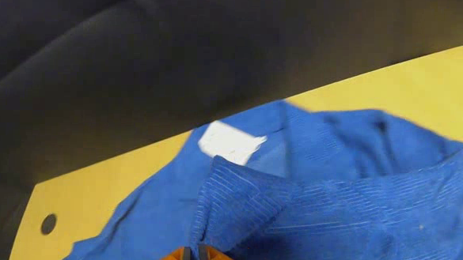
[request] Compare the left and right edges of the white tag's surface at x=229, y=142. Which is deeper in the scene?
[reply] the left edge
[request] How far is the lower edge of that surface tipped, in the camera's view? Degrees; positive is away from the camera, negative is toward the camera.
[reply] -39
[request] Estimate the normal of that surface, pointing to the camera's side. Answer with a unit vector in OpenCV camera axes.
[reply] (-0.30, -0.63, -0.71)
